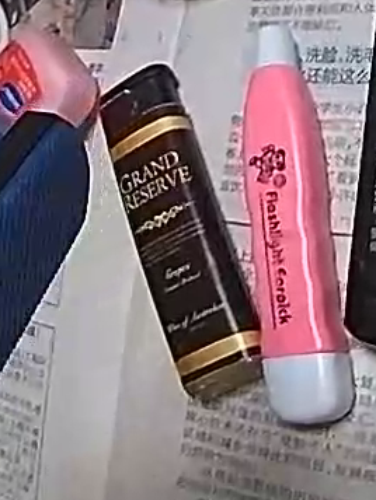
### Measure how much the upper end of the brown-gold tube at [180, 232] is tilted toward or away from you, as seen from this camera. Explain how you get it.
Ends: upper [134, 69]; lower [235, 391]
Axis, lower to upper (right, down, forward): (-0.26, -0.90, 0.34)
Result: away by 22 deg

